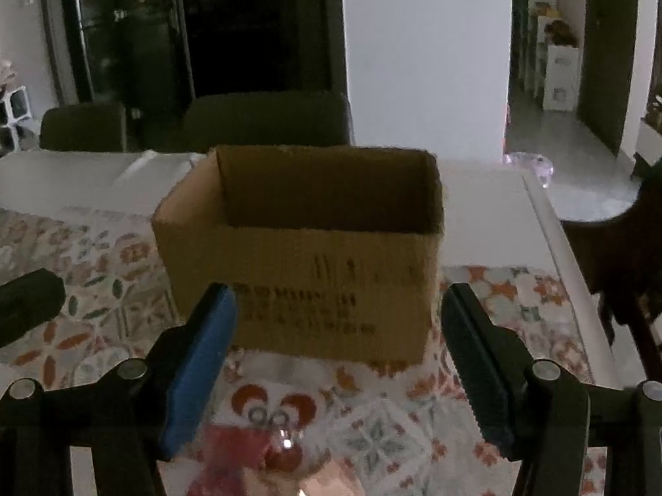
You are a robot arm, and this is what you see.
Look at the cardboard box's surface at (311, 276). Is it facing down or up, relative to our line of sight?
down
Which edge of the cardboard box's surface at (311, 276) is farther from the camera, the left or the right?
left
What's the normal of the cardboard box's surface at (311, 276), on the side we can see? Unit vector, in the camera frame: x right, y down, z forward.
[-0.18, 0.62, -0.76]
